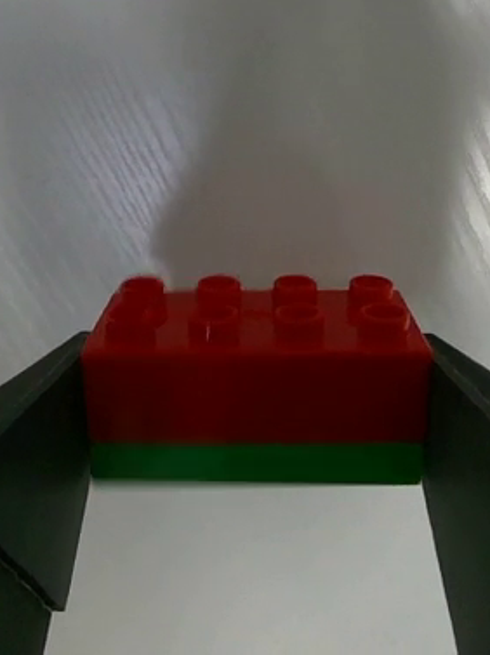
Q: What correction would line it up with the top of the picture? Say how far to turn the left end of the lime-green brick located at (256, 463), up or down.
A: Turn it 1 degree down.
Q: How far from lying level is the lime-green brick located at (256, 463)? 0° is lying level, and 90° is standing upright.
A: 5 degrees.
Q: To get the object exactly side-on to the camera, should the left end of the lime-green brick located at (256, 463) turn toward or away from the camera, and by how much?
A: Turn it 2 degrees toward the camera.
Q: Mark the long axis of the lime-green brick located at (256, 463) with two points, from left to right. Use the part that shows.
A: (90, 460) and (422, 465)
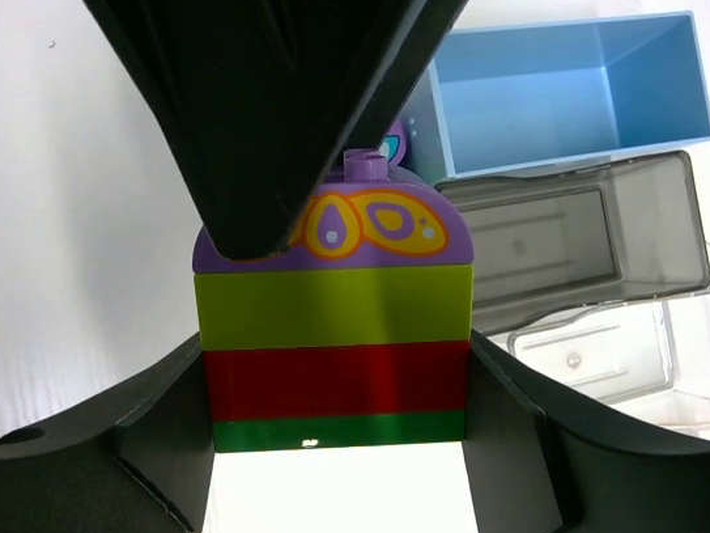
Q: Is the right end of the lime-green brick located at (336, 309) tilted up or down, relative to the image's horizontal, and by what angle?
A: 4 degrees up.
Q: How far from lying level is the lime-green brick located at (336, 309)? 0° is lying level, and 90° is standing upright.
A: 10 degrees.
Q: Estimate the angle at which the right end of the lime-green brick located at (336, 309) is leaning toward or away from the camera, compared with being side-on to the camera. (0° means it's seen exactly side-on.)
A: 1 degree away.
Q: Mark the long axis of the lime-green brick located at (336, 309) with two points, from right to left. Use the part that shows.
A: (474, 299) and (196, 320)
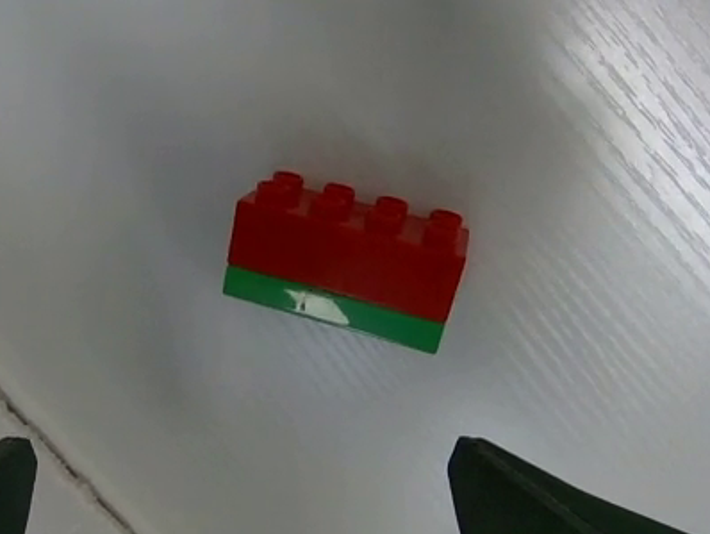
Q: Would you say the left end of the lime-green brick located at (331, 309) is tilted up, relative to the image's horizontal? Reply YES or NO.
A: YES
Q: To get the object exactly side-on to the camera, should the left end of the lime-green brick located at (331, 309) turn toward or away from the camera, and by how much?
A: Turn it 7 degrees toward the camera.
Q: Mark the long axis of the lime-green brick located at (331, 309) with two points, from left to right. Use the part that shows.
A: (224, 279) and (440, 339)
